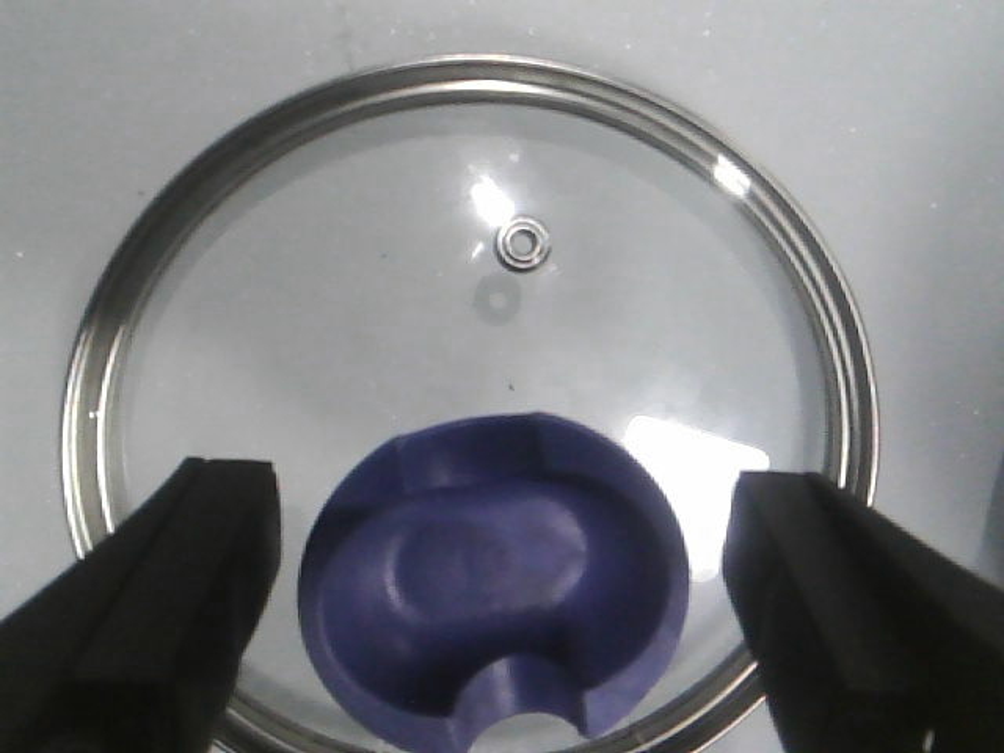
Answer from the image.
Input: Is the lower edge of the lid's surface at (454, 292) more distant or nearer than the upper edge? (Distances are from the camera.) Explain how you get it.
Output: Normal (right, down, forward): [0.09, 0.26, -0.96]
Result: More distant.
